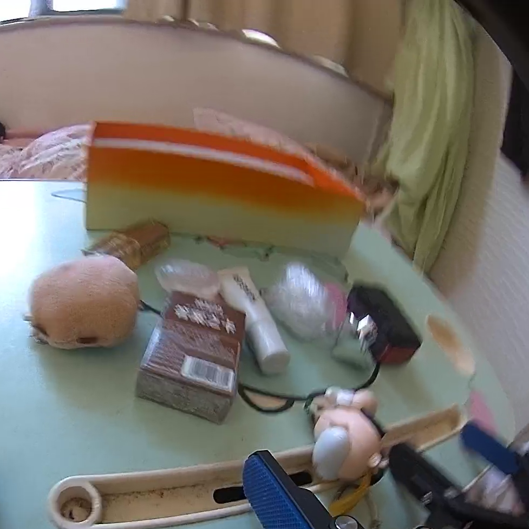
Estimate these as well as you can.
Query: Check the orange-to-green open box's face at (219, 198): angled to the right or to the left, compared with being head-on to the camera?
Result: right
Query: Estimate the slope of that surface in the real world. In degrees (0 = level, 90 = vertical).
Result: 88 degrees
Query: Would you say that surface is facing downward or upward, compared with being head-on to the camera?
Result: down
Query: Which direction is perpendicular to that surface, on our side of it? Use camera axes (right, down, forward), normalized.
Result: x=0.33, y=0.57, z=-0.75
